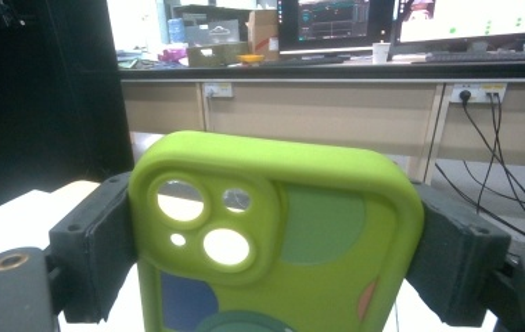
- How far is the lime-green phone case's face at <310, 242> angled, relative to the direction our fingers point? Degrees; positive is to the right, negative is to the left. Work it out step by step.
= Normal (right, down, forward): [-0.02, 0.31, -0.95]
Fingers: [-0.10, -0.29, 0.95]
Result: -7
